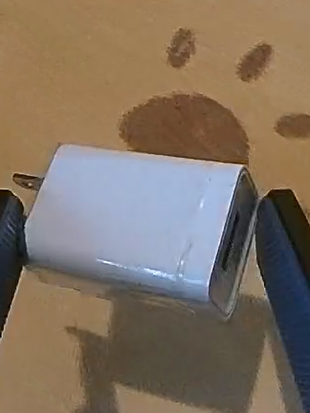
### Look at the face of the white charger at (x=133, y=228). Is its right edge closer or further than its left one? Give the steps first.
Normal (right, down, forward): [-0.20, -0.19, -0.96]
Result: closer

